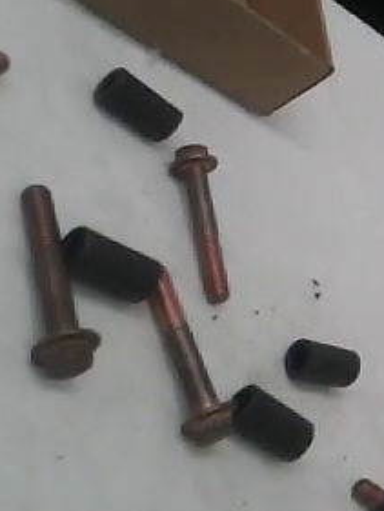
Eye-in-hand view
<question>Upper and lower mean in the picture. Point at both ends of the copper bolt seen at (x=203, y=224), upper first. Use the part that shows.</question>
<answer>(x=187, y=145) and (x=219, y=304)</answer>
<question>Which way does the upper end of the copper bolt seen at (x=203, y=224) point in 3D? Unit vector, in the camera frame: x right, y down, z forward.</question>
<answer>x=-0.19, y=-0.89, z=0.42</answer>
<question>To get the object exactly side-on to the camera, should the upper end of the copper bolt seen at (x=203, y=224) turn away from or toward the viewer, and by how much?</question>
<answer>Turn it toward the viewer by 26°</answer>
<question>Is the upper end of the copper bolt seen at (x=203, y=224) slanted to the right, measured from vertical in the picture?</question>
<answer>No</answer>
